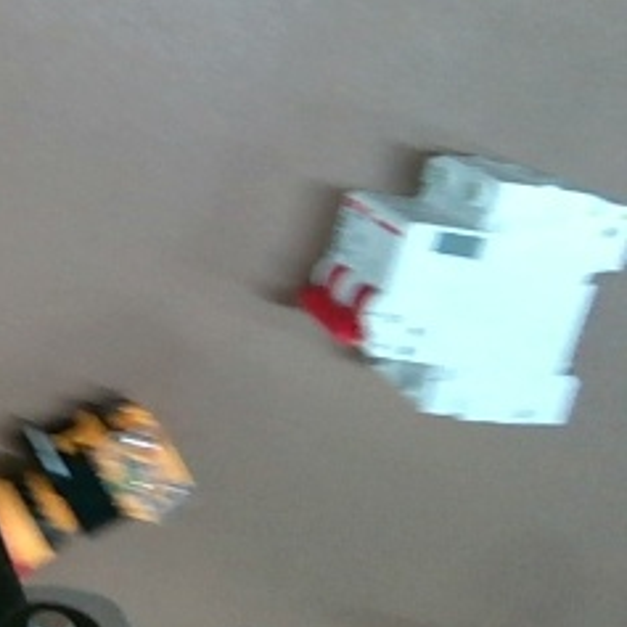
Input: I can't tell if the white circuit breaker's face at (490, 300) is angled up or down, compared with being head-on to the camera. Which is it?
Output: down
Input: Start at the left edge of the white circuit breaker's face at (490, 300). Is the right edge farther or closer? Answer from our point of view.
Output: farther
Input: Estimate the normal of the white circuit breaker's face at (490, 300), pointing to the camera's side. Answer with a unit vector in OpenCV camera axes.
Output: (0.39, 0.38, -0.84)
